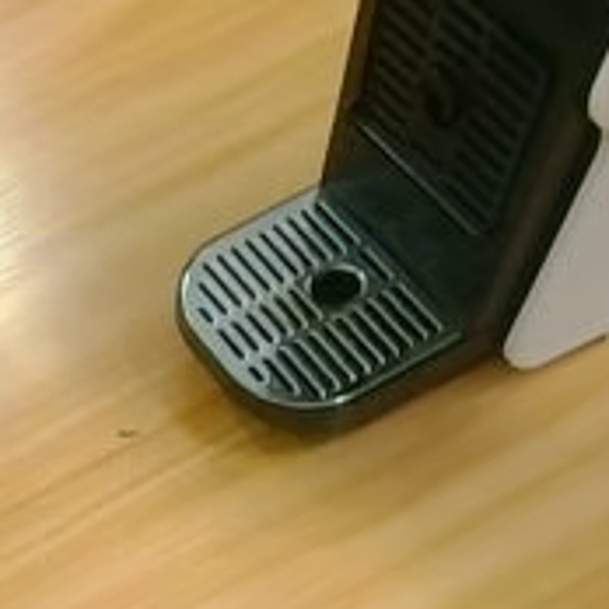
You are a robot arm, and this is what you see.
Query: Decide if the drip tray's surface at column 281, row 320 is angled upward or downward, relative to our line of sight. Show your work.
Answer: Normal (right, down, forward): x=0.14, y=-0.68, z=-0.72
Result: Upward
